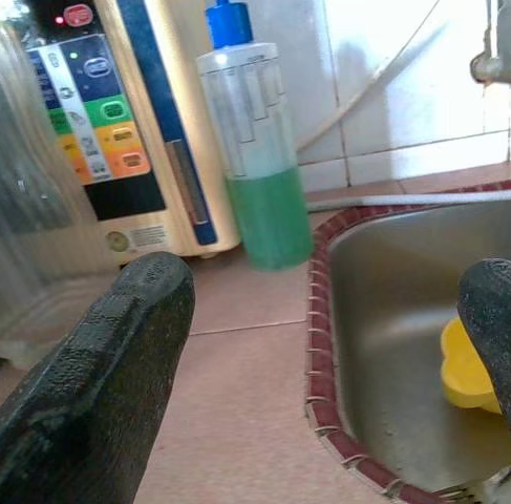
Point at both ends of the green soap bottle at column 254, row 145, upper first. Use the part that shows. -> column 221, row 1 and column 283, row 269
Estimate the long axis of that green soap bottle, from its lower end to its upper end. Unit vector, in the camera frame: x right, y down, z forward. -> x=-0.23, y=-0.89, z=-0.40
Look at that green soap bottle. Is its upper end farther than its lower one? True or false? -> false
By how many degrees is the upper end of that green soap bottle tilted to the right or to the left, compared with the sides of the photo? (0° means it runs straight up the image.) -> 13 degrees left
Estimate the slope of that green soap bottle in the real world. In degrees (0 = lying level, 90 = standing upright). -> 89 degrees
